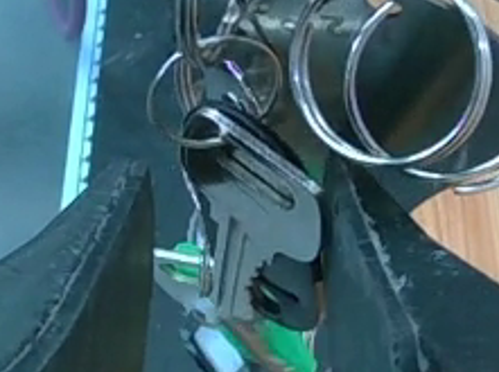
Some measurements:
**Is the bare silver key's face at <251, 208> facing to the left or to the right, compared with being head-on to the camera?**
left

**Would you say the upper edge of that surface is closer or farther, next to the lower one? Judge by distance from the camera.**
closer

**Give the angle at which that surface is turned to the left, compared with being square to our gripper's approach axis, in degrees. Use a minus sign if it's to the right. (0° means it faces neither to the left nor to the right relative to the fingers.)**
18

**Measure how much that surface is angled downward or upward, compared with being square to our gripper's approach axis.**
up by 9°

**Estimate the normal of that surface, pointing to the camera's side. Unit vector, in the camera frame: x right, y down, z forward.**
x=-0.31, y=0.71, z=-0.64

